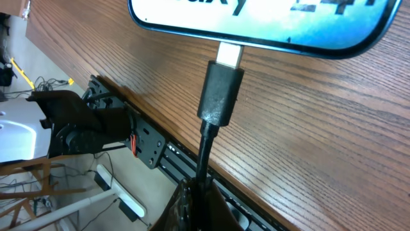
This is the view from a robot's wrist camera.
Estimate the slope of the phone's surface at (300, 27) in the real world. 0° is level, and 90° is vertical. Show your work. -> Normal (right, down, forward): [-0.48, 0.25, -0.84]
Up: [-0.50, 0.07, -0.86]
Result: 11 degrees
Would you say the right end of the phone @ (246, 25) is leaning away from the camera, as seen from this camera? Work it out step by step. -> Ends: right (385, 38); left (129, 15)
Axis, left to right (right, down, forward): [0.89, 0.25, -0.38]
Result: no
